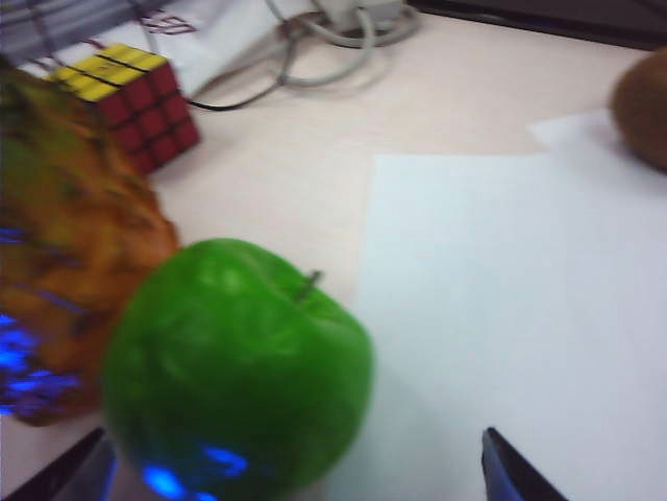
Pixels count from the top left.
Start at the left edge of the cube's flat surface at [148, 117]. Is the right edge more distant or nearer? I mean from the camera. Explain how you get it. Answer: Normal (right, down, forward): (0.77, 0.39, -0.51)
Result: More distant.
